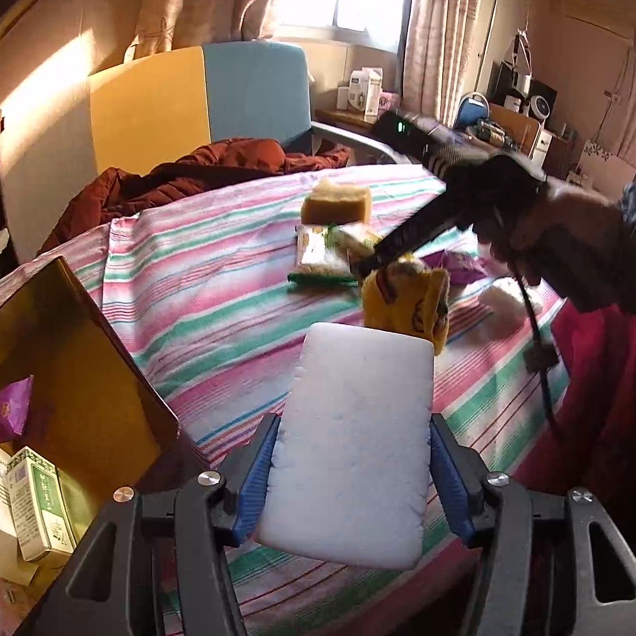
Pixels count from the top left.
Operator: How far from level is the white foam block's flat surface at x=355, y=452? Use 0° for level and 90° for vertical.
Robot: 7 deg.
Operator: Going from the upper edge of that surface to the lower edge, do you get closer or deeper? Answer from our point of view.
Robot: Closer.
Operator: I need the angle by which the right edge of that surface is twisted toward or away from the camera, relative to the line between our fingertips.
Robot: 0 deg.
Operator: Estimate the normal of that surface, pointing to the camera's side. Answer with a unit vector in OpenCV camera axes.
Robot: [-0.07, -0.66, -0.75]
